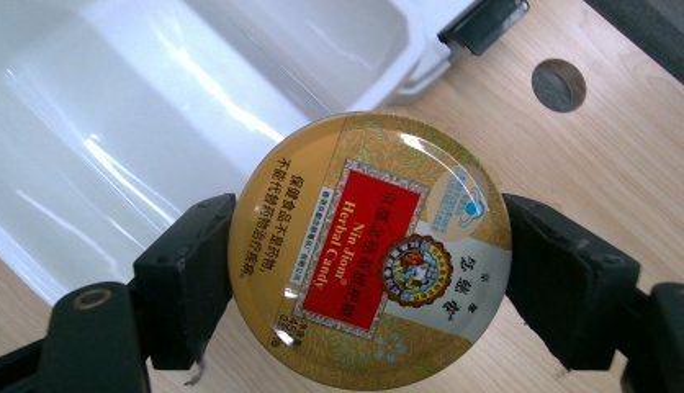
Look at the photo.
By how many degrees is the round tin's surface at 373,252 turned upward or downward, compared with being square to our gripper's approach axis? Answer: 13° upward
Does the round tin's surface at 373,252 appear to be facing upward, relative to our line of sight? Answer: no
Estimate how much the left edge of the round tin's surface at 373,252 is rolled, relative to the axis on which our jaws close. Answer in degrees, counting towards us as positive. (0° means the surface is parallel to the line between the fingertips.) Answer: 1
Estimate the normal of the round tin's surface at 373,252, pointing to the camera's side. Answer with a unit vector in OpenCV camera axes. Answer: [0.04, 0.09, -1.00]
